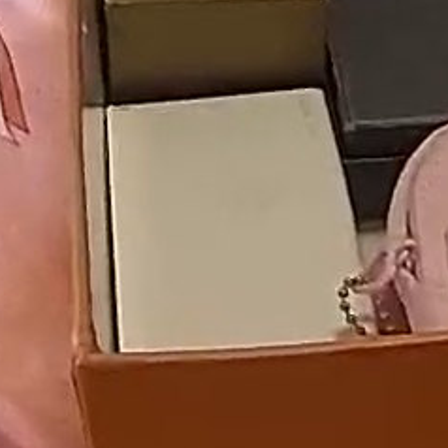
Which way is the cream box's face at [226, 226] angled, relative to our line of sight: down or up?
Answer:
up
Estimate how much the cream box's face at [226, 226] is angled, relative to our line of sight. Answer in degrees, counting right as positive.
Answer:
-4
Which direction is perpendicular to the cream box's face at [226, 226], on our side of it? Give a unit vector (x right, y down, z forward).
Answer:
(-0.05, -0.68, -0.73)
